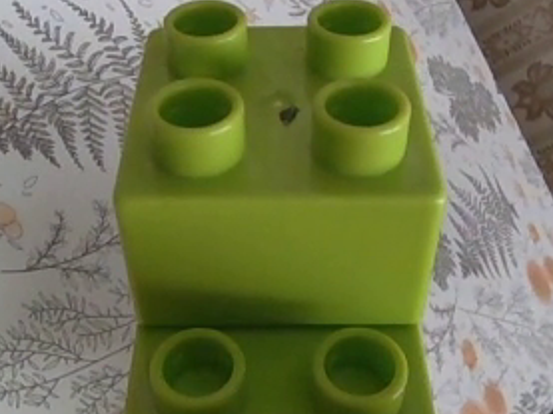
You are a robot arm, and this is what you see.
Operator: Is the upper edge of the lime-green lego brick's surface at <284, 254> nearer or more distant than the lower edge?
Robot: Nearer.
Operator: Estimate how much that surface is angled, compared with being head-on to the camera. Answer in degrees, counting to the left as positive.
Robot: -1
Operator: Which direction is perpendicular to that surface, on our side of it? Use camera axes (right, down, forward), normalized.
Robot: x=0.01, y=0.69, z=-0.72
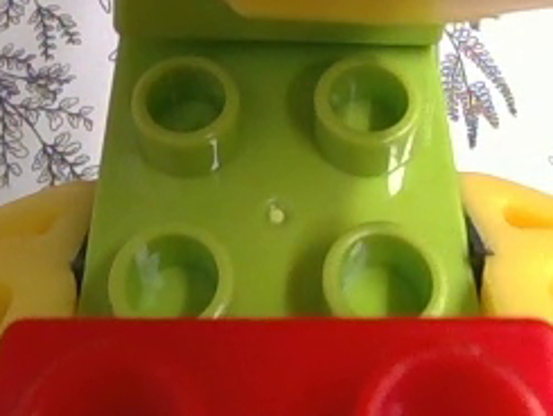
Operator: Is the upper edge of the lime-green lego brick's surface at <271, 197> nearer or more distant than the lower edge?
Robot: More distant.
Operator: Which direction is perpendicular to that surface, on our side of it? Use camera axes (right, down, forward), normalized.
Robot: x=0.00, y=-0.45, z=-0.90
